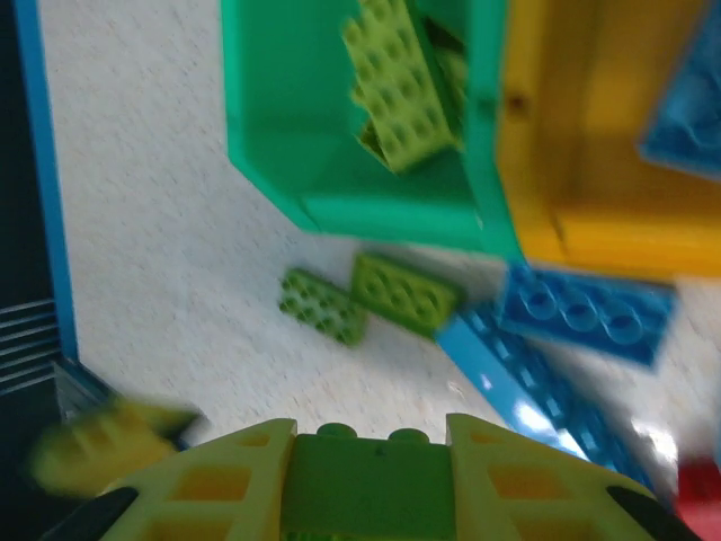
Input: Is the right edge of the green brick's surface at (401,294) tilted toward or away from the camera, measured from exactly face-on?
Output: toward
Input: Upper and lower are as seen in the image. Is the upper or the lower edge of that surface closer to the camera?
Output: the upper edge
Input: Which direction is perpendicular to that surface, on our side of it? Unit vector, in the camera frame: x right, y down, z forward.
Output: x=-0.55, y=0.17, z=-0.82
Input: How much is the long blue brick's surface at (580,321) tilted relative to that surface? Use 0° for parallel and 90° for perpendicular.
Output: 3°
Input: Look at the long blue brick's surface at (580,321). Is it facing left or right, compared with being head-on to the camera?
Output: left
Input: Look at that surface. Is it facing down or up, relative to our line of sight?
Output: down
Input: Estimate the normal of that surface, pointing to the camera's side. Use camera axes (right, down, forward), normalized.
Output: x=-0.57, y=0.21, z=-0.79
